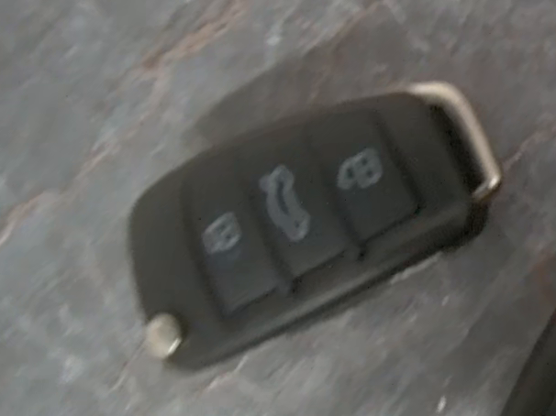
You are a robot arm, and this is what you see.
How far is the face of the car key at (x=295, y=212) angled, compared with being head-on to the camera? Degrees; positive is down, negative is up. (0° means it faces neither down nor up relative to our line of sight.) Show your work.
Normal (right, down, forward): [-0.57, -0.01, -0.82]
Result: 0
